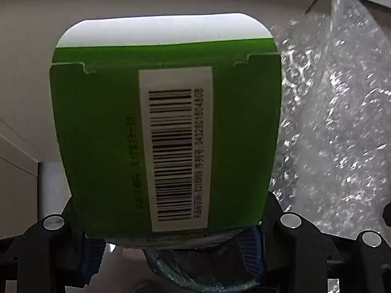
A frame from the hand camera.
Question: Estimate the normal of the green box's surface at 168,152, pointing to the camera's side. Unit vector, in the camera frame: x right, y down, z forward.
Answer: (0.13, 0.50, -0.86)

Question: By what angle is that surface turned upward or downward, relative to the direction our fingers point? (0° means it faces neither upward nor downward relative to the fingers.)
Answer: 6 degrees down

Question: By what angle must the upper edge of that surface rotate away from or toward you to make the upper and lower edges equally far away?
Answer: turn it 31 degrees away from me

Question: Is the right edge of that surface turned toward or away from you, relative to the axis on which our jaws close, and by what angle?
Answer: 2 degrees away

